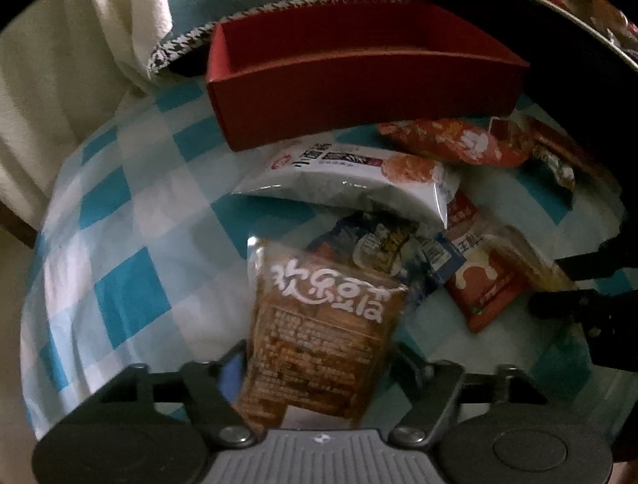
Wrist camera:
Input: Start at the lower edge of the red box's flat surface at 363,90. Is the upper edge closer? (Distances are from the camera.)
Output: Yes.
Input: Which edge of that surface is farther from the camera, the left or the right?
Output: Right.
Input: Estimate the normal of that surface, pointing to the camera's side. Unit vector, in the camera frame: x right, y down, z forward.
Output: [0.26, 0.82, -0.50]
